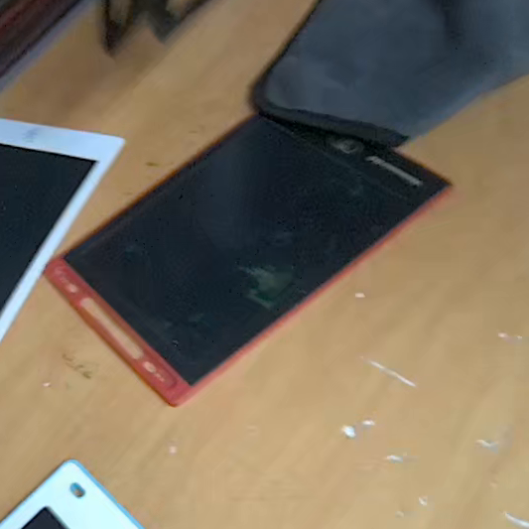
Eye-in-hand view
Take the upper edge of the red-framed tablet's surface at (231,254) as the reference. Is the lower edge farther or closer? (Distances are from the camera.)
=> closer
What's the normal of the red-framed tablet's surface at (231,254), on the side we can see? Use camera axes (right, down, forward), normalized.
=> [0.01, -0.67, -0.74]
